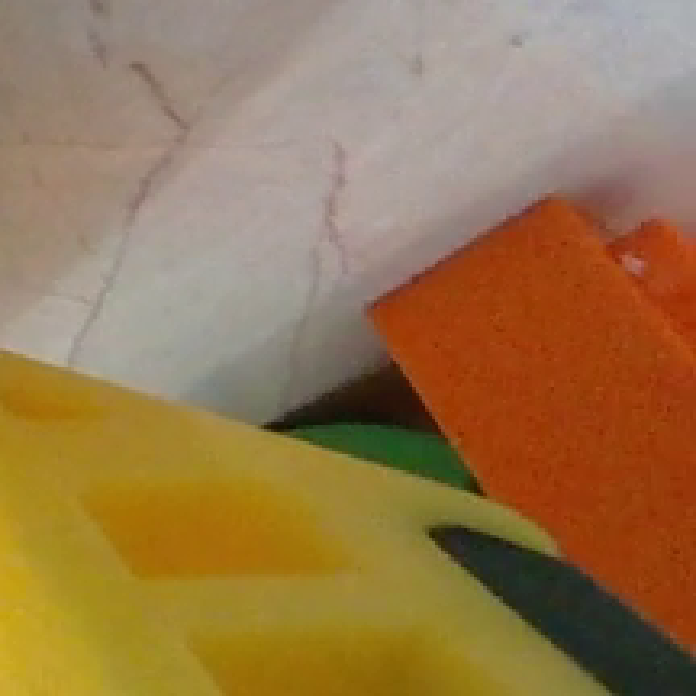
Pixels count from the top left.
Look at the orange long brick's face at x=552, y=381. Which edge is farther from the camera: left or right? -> The left edge
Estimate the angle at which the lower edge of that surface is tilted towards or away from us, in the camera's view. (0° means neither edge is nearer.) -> 8 degrees towards us
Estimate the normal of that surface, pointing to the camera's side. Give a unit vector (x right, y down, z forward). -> x=-0.42, y=-0.14, z=-0.90
